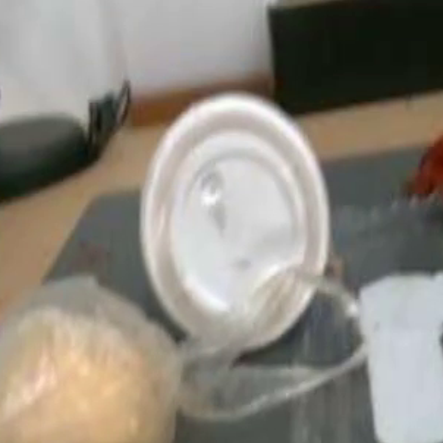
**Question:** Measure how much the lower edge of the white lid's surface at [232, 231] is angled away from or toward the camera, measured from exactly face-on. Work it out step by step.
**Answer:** Normal (right, down, forward): (0.07, -0.07, -1.00)
Result: toward the camera by 3°

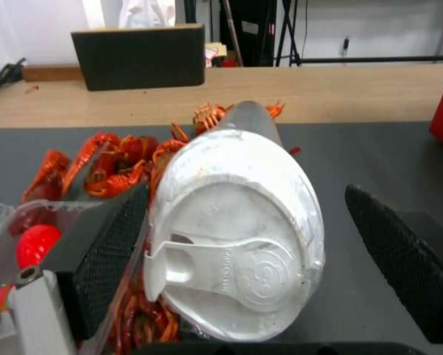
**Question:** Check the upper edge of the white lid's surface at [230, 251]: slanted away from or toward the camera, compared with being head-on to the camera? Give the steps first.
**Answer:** Normal (right, down, forward): (-0.15, 0.34, -0.93)
Result: toward the camera

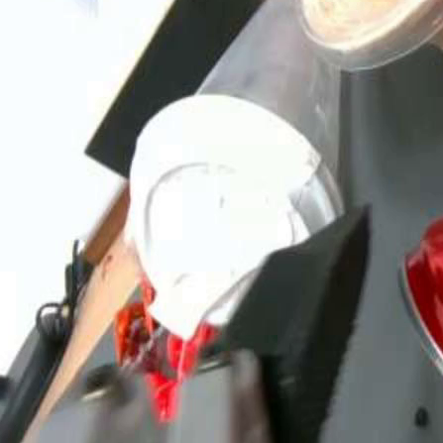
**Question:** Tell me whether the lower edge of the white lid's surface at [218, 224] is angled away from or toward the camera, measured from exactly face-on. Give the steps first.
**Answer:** Normal (right, down, forward): (-0.33, 0.56, -0.76)
Result: away from the camera

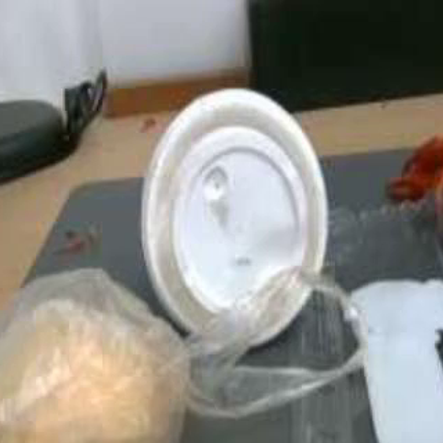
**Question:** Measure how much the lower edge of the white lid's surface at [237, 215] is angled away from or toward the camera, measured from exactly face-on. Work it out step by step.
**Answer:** Normal (right, down, forward): (0.15, -0.02, -0.99)
Result: toward the camera by 2°

